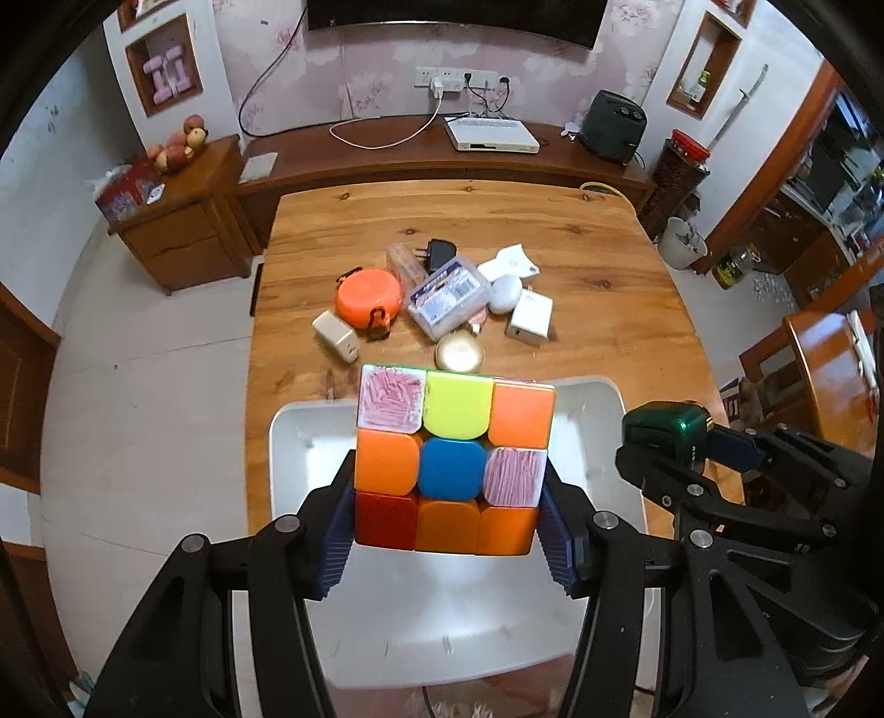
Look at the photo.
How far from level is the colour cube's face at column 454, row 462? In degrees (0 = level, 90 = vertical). 24 degrees
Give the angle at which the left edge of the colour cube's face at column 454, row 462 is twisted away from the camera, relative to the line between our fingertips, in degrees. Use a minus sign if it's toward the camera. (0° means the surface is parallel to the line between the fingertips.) -1
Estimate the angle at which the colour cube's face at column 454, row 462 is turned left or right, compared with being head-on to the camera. right by 4 degrees
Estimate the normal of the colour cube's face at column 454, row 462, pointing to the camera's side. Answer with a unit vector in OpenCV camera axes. x=0.03, y=-0.02, z=-1.00
